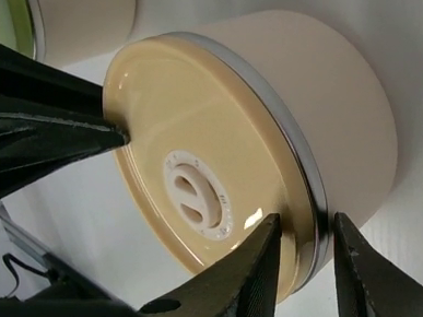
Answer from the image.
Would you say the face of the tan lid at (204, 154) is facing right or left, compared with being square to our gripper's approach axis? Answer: Left
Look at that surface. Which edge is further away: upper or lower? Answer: Lower
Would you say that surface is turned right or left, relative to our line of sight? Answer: Left
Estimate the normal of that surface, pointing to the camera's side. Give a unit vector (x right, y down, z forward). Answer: [-0.76, 0.40, -0.52]
